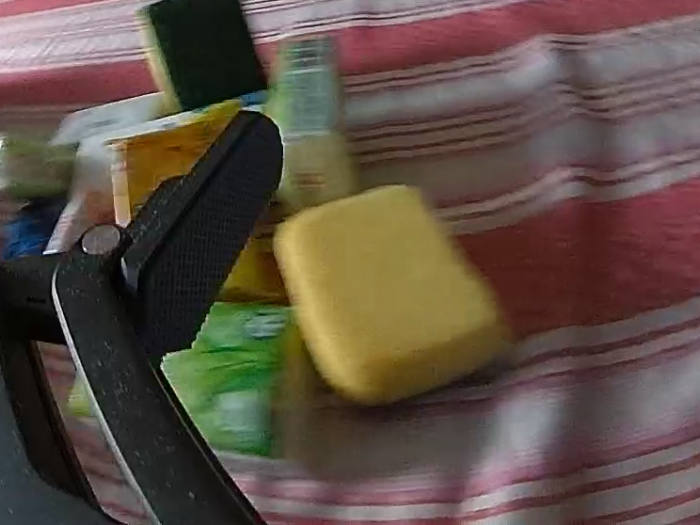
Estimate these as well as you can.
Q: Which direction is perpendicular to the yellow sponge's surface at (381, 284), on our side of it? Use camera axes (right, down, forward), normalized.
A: x=-0.20, y=-0.53, z=-0.82
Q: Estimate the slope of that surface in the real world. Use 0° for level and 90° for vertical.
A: 7°.
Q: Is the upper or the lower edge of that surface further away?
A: The upper edge.
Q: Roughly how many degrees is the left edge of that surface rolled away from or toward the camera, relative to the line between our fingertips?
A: 1° away from the camera.
